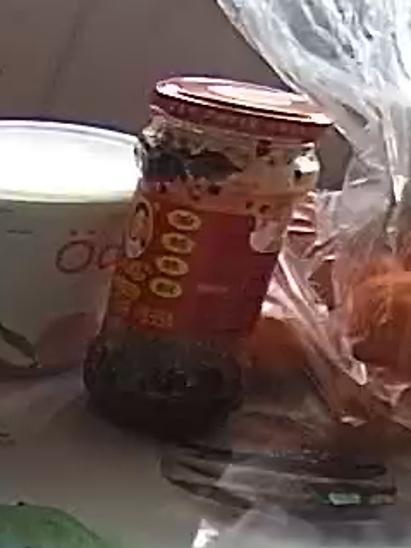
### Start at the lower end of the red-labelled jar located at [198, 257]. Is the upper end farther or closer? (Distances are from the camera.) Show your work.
Ends: upper [254, 84]; lower [152, 434]
Axis, lower to upper (right, down, forward): x=0.22, y=-0.92, z=-0.33
Result: Closer

